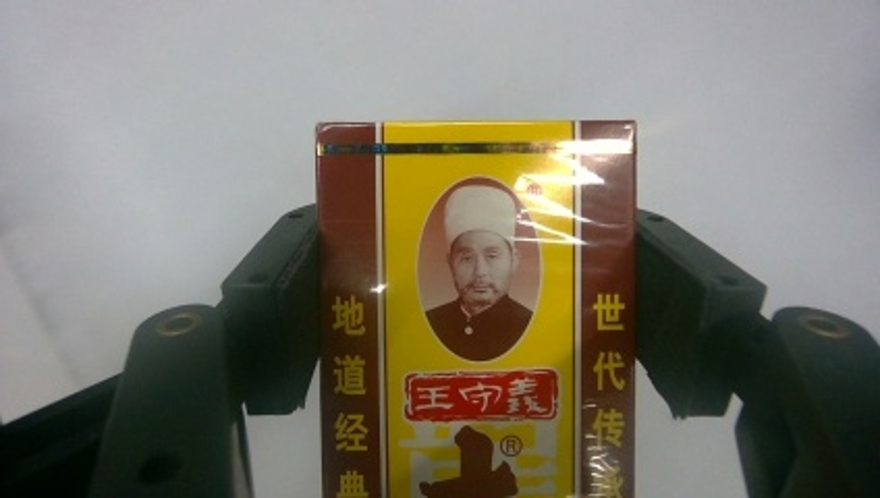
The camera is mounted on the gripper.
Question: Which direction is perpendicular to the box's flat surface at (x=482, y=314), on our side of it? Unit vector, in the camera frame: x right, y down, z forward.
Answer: x=-0.01, y=0.00, z=-1.00

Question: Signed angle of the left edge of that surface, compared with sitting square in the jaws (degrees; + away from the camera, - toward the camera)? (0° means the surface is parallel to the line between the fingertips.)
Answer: 0

